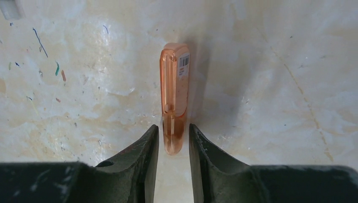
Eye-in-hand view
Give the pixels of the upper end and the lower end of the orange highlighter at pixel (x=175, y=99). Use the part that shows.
(x=175, y=43) and (x=174, y=155)
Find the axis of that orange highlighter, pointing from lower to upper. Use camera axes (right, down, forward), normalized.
[0.02, -0.87, -0.50]
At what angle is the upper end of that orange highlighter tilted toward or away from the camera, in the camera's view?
32° toward
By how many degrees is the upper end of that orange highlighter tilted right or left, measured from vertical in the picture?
0°
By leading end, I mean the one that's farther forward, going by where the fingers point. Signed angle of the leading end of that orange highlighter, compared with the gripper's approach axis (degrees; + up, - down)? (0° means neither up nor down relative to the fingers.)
70
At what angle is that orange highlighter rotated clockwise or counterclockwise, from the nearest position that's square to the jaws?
0°
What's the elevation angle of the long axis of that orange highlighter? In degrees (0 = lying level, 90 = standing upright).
8°
